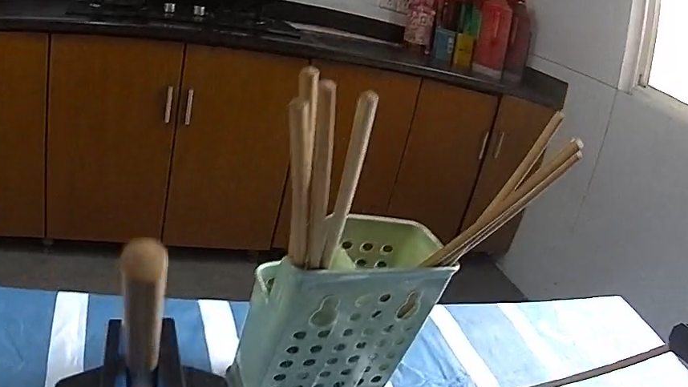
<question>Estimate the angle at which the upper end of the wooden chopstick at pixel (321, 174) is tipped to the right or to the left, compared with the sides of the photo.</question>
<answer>to the right by 4°</answer>
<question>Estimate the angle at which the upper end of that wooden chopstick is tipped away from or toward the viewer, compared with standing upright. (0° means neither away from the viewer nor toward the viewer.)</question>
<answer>toward the viewer by 28°</answer>
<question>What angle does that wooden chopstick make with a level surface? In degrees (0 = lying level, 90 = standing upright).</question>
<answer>61°</answer>
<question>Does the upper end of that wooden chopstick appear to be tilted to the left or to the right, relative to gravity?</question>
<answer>to the left</answer>
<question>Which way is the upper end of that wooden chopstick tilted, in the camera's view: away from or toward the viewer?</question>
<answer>toward the viewer</answer>
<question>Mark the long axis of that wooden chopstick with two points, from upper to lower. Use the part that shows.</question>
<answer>(325, 80) and (312, 268)</answer>
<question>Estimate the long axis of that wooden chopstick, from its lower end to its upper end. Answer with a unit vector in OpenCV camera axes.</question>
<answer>(0.09, -0.65, -0.75)</answer>
